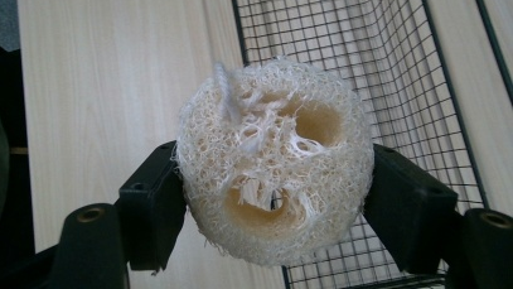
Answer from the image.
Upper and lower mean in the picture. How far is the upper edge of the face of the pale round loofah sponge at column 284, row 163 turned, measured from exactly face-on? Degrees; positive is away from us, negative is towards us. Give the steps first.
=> Normal (right, down, forward): (0.05, -0.01, -1.00)
Result: -4
